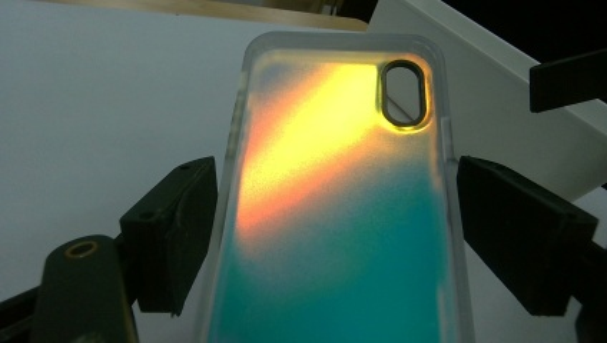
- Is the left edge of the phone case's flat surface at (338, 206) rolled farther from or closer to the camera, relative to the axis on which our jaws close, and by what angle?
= 5° farther
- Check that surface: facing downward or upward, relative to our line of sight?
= up
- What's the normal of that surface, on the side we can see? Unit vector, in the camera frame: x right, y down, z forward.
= (-0.09, -0.32, -0.94)
